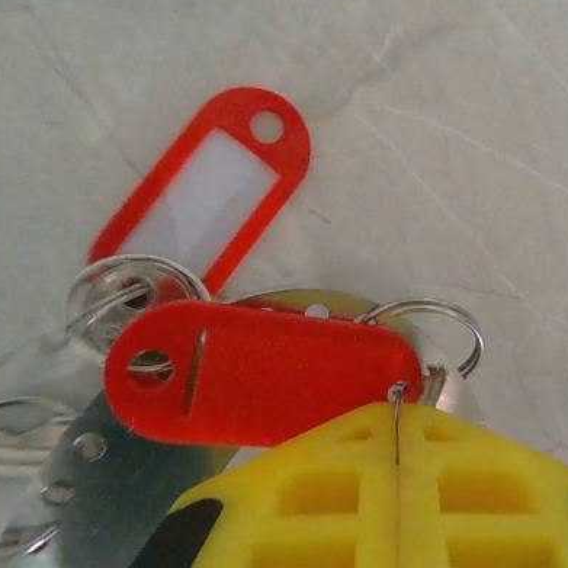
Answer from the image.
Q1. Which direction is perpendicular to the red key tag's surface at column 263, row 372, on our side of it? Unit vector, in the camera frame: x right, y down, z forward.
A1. [0.01, 0.08, -1.00]

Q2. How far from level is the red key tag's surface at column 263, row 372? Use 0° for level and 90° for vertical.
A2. 8 degrees

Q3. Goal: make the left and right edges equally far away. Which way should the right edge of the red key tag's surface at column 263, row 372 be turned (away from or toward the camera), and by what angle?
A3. turn it 1 degree away from the camera

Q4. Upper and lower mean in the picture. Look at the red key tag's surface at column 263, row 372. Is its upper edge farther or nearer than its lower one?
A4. nearer

